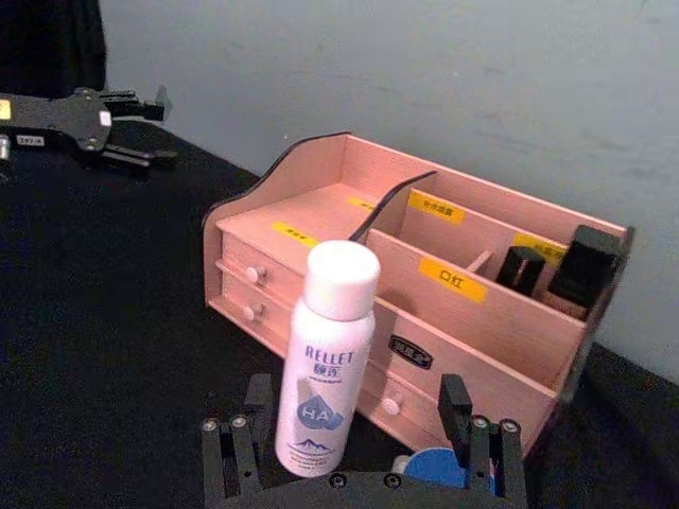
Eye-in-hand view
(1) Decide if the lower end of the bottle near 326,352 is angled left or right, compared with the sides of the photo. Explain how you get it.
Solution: Ends: lower 303,477; upper 346,240
Result: left
